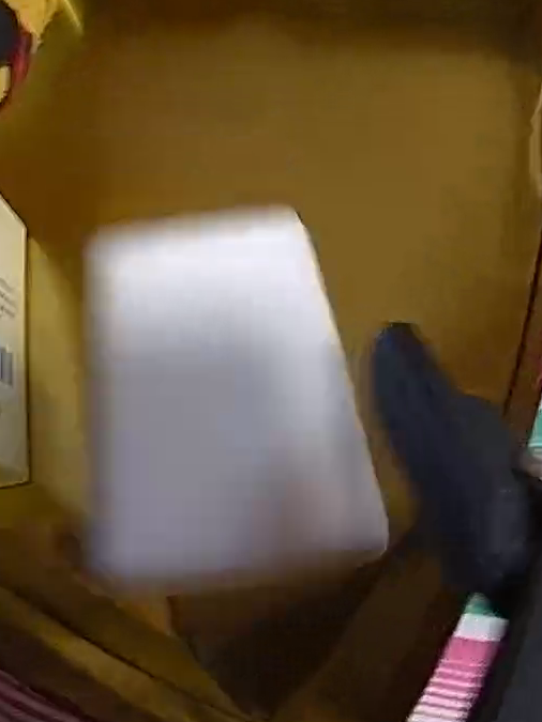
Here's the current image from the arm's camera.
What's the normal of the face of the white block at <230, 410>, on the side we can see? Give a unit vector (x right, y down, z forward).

x=-0.14, y=-0.41, z=-0.90

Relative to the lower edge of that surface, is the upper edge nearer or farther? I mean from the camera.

farther

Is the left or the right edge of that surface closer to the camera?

the right edge

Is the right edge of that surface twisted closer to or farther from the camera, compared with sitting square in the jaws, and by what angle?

16° closer to the camera

